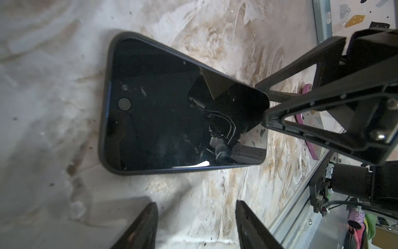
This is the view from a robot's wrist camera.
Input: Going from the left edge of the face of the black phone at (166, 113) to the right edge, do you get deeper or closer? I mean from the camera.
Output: deeper
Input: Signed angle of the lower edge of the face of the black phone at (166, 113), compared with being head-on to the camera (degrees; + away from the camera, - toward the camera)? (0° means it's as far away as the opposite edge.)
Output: -4
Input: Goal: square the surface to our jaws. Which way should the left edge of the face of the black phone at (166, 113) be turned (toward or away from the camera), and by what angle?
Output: turn it away from the camera by 30°
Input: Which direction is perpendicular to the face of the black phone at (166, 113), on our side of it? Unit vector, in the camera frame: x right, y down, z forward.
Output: [0.53, 0.01, -0.85]
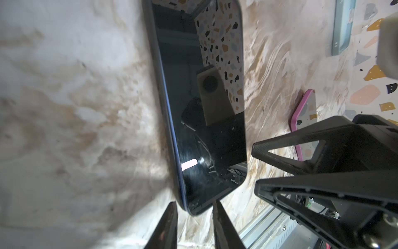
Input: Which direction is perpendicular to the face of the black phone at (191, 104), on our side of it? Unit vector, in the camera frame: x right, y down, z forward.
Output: [0.52, 0.12, -0.84]
